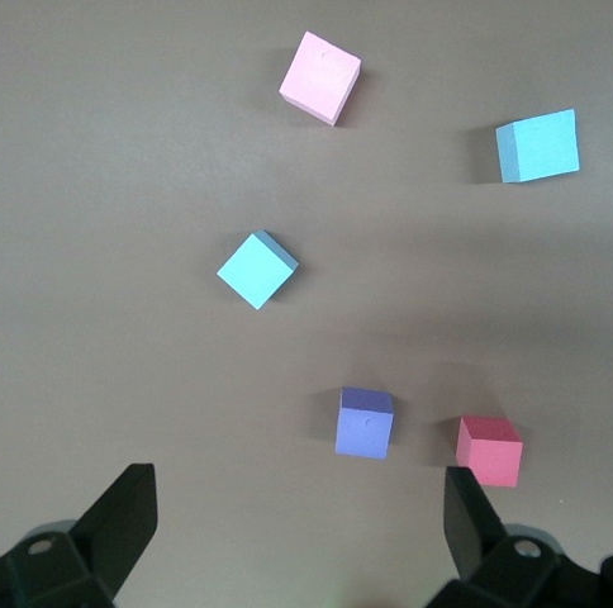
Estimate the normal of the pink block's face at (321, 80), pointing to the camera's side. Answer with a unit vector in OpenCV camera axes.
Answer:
x=-0.09, y=0.24, z=-0.97
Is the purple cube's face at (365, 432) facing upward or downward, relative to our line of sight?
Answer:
Down.
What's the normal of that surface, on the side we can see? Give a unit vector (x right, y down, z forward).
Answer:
x=-0.10, y=0.22, z=-0.97
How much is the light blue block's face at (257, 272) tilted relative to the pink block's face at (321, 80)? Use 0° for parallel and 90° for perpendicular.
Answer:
1 degree.
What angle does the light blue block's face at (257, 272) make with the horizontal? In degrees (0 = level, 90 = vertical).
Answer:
0 degrees.
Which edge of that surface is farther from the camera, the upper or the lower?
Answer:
Lower.
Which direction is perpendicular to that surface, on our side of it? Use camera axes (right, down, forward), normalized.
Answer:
x=-0.08, y=0.23, z=-0.97
